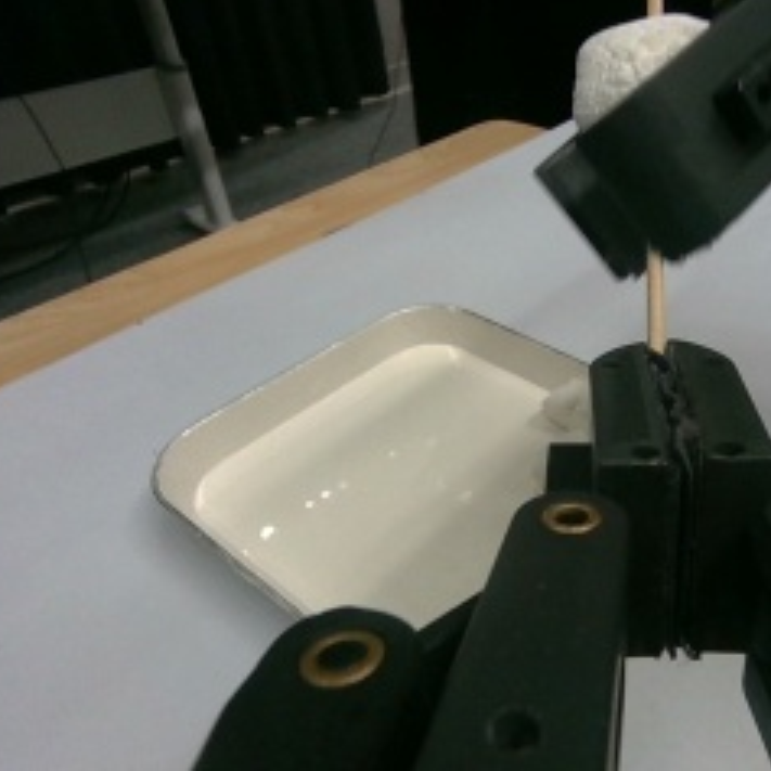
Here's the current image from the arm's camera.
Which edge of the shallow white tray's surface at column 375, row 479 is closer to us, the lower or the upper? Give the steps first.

Normal (right, down, forward): [-0.15, -0.77, -0.62]
Result: The lower edge.

